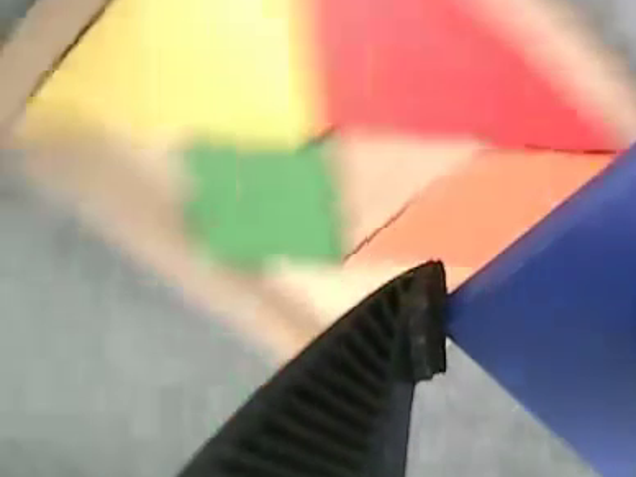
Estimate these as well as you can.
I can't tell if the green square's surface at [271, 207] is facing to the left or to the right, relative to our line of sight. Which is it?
to the left
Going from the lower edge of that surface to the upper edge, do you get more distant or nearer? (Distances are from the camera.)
nearer
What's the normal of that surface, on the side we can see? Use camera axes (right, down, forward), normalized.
x=-0.28, y=0.52, z=-0.81
